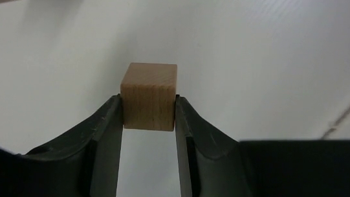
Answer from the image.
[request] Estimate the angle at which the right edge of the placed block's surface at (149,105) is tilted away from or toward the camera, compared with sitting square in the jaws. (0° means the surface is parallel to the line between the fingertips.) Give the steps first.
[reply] Normal (right, down, forward): x=-0.03, y=0.48, z=-0.88
Line between the fingertips: x=1.00, y=-0.01, z=0.06
Result: 5 degrees toward the camera
